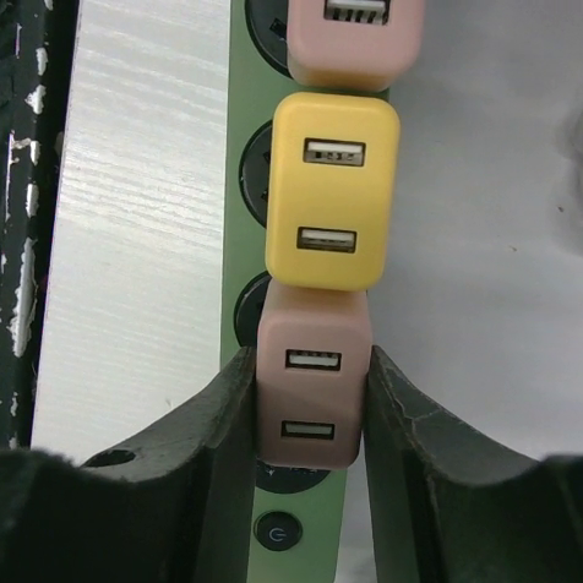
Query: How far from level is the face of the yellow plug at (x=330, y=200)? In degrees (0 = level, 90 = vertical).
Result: 1°
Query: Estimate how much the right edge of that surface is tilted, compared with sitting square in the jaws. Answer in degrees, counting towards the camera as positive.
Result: 1
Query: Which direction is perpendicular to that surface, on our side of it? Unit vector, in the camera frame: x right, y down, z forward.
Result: (-0.06, 0.28, -0.96)
